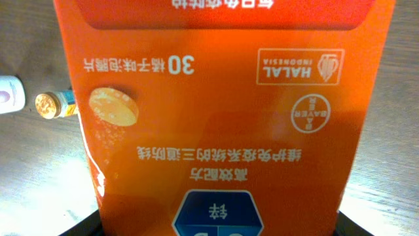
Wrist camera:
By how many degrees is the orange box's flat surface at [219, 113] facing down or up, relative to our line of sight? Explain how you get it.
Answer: Normal (right, down, forward): (-0.02, 0.28, -0.96)
Result: 15° down
